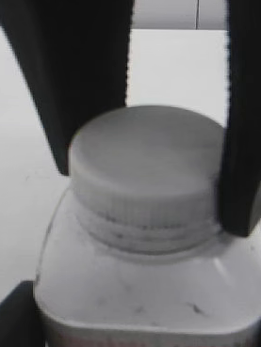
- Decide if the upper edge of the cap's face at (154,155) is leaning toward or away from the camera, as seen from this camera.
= Away from the camera
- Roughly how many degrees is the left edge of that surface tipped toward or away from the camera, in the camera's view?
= Toward the camera by 4°
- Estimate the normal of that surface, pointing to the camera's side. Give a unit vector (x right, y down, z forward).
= [0.01, -0.70, -0.72]
